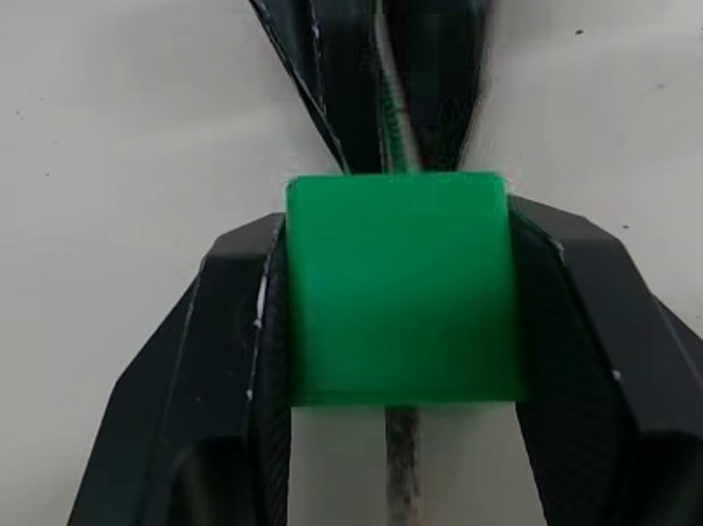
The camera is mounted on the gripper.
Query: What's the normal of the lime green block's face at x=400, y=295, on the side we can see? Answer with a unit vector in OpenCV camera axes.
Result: [-0.04, -0.21, -0.98]
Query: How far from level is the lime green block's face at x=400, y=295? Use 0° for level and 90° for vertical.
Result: 2°
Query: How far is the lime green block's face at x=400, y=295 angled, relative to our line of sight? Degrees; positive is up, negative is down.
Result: 10
